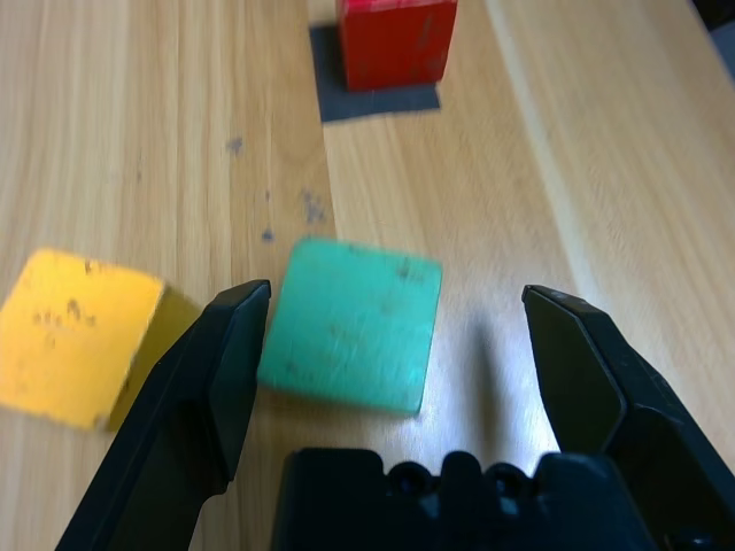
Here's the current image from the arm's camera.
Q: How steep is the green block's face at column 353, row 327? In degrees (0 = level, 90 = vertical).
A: 2 deg.
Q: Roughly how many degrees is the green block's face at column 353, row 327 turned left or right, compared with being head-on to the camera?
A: 3 deg left.
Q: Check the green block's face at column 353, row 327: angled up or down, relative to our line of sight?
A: Up.
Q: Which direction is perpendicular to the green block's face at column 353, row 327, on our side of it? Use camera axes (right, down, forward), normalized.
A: [-0.01, -0.34, -0.94]
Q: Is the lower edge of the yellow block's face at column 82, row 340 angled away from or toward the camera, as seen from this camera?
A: Toward.
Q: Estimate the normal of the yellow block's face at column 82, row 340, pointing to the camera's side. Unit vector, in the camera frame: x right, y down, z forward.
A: [0.02, -0.37, -0.93]
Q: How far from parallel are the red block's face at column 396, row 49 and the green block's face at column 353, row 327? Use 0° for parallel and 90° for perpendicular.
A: 88 deg.
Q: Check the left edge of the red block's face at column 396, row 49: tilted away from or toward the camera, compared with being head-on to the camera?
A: Toward.
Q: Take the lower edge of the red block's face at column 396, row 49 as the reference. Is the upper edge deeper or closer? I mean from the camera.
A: Closer.
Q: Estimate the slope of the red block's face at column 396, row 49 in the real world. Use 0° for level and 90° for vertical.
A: 90 deg.
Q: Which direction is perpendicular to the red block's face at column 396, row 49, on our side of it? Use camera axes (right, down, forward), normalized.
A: [0.15, 0.92, -0.36]
